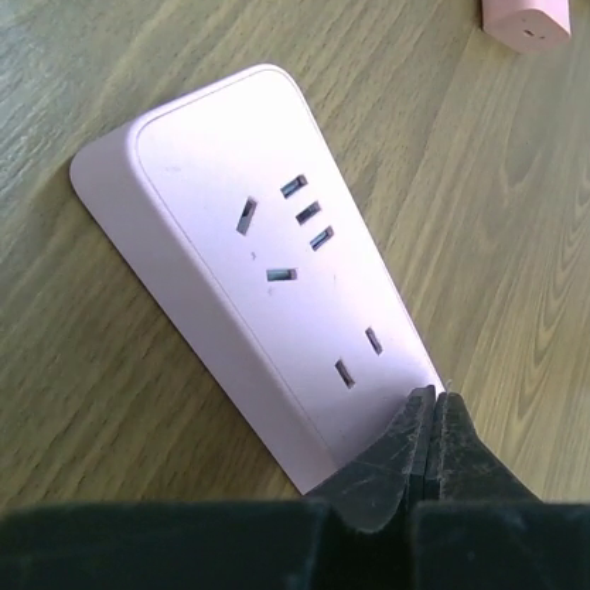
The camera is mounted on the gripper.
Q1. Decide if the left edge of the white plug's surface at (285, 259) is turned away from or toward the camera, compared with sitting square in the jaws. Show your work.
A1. Normal (right, down, forward): x=0.56, y=0.00, z=-0.83
Line between the fingertips: x=0.96, y=-0.02, z=-0.28
Result: toward

